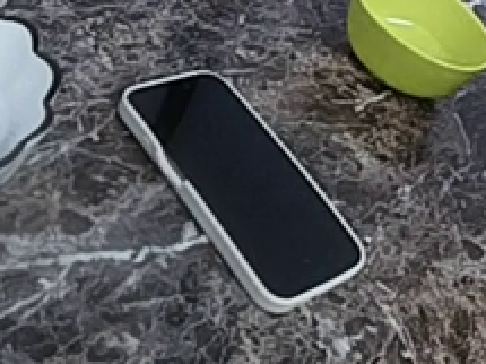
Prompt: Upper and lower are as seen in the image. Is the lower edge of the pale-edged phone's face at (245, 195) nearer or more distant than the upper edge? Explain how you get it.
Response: Normal (right, down, forward): [0.36, -0.63, -0.69]
Result: Nearer.

